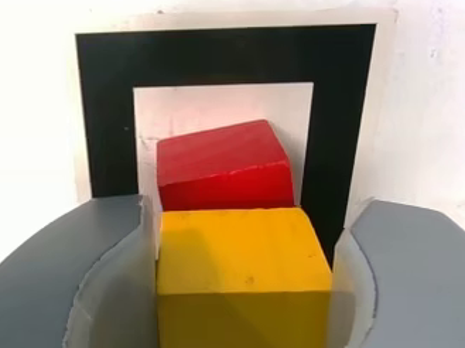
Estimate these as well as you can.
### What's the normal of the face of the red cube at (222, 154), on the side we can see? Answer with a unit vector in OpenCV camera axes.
(-0.15, -0.89, -0.43)

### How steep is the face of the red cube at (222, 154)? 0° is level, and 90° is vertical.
89°

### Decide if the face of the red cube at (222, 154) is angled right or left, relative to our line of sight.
Left

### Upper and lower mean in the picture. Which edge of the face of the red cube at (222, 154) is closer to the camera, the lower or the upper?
Lower

